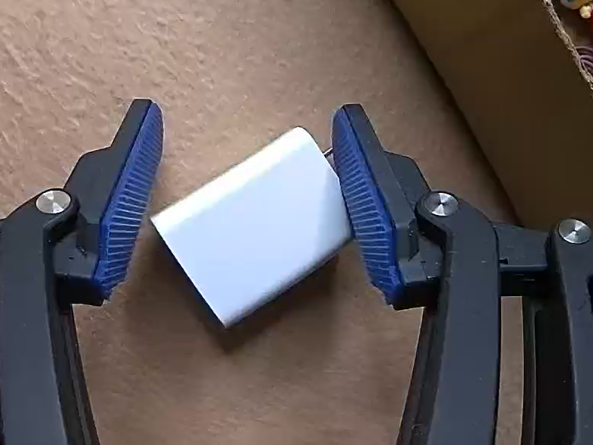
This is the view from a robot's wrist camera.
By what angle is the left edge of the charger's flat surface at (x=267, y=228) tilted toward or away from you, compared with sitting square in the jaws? Toward me by 7°.
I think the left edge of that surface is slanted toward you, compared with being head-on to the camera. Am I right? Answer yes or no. Yes.
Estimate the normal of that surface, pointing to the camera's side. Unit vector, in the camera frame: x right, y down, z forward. (0.23, 0.10, -0.97)
